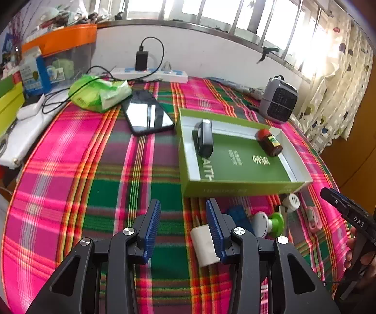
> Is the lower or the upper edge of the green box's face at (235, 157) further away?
the upper edge
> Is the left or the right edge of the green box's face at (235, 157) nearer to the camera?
the left edge
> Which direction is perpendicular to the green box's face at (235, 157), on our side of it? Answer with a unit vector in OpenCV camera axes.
(0.22, -0.66, -0.72)
